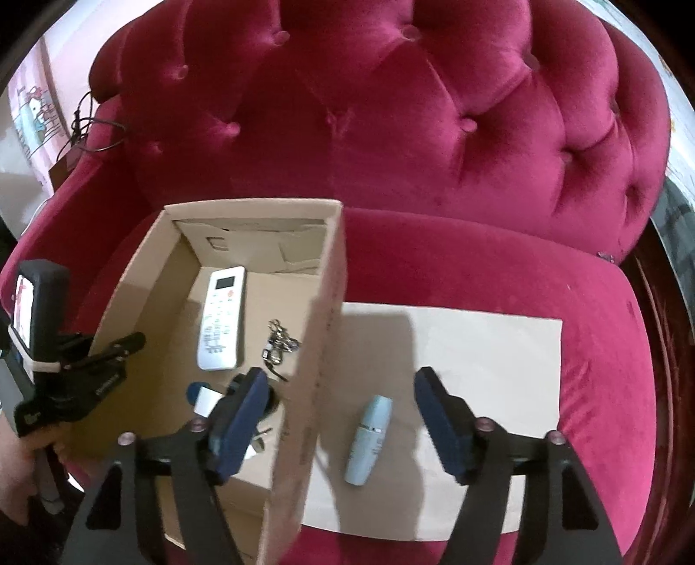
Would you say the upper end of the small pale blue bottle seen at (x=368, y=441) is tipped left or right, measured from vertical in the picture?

Right.

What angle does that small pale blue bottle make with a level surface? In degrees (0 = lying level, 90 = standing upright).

5°.

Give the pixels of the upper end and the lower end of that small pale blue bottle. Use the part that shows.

(x=382, y=396) and (x=354, y=485)

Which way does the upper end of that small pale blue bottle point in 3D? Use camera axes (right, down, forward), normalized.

x=0.28, y=-0.85, z=0.45

